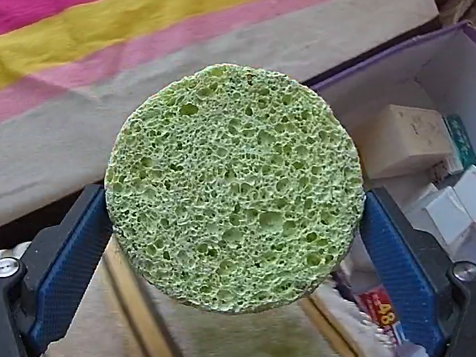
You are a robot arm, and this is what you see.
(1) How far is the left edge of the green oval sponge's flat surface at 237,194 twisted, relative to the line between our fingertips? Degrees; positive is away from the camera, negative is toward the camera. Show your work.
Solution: Normal (right, down, forward): [0.04, -0.26, -0.96]
Line between the fingertips: [1.00, 0.00, 0.02]
Result: -1
